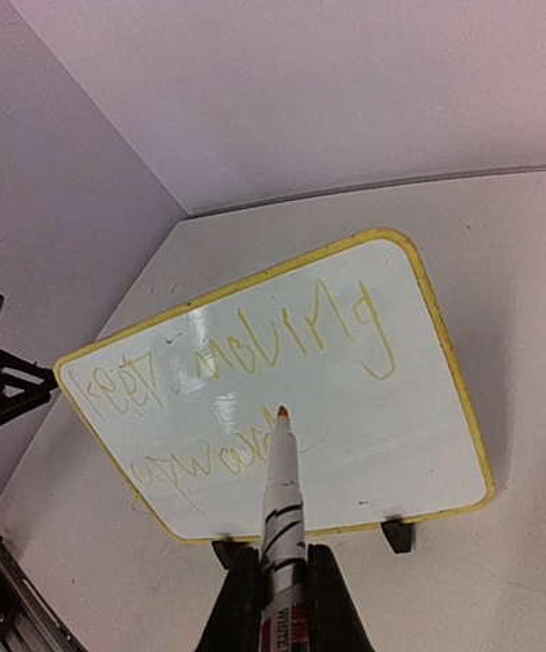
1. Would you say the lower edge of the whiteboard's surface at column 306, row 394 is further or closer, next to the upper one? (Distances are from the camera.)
further
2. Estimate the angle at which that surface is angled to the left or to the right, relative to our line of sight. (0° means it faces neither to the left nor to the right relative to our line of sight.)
16° left
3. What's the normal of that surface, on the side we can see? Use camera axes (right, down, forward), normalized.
x=-0.29, y=0.43, z=-0.85
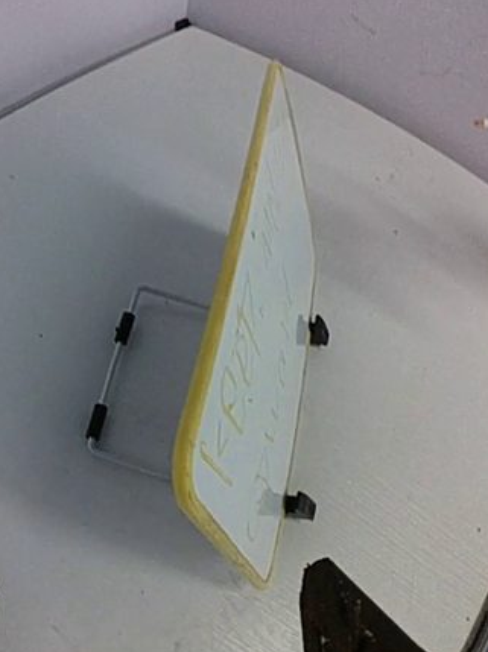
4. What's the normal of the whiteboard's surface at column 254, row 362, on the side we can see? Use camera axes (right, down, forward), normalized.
x=0.97, y=0.03, z=-0.26
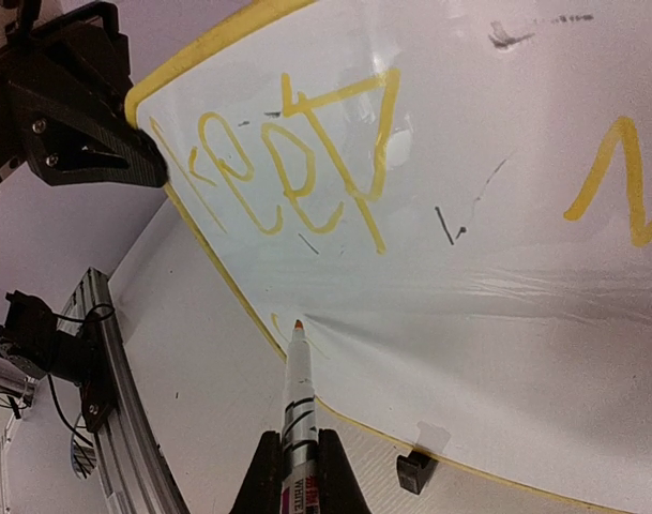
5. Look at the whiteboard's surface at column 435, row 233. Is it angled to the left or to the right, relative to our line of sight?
left
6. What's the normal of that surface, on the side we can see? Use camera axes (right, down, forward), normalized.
x=-0.52, y=0.66, z=-0.54
